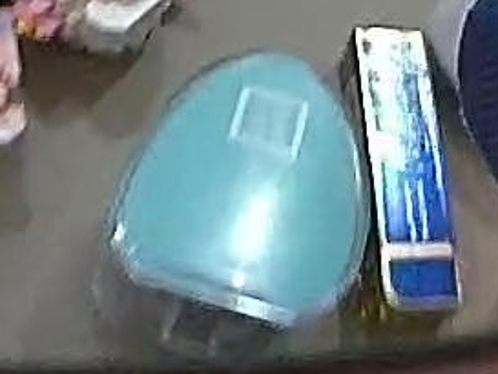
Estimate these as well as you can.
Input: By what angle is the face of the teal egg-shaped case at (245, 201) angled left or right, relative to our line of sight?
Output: 16° right
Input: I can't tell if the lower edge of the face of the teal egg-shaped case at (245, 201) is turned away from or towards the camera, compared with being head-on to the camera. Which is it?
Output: Towards the camera
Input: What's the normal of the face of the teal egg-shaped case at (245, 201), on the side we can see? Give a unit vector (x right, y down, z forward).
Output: (0.25, -0.49, -0.84)
